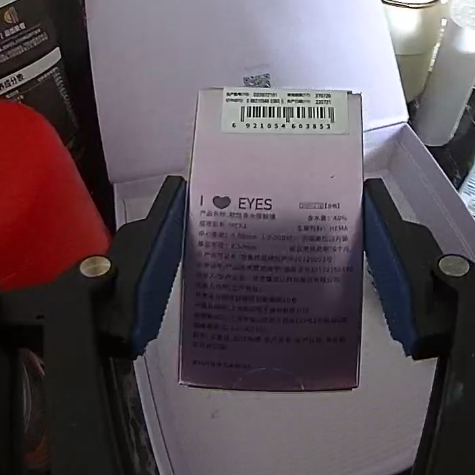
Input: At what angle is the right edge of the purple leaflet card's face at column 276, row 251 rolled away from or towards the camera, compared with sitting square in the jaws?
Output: 0°
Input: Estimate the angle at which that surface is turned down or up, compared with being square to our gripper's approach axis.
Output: up by 39°
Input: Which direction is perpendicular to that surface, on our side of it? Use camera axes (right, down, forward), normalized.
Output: [-0.06, -0.02, -1.00]
